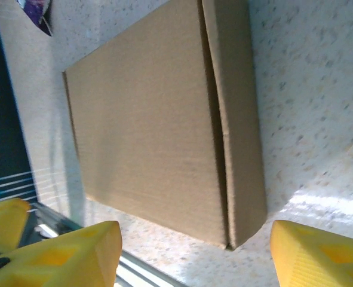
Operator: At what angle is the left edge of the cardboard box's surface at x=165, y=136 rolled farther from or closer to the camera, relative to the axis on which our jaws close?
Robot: Farther from the camera by 43°
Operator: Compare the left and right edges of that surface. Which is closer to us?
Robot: The right edge
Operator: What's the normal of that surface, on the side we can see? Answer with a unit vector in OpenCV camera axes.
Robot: x=-0.73, y=0.18, z=-0.66
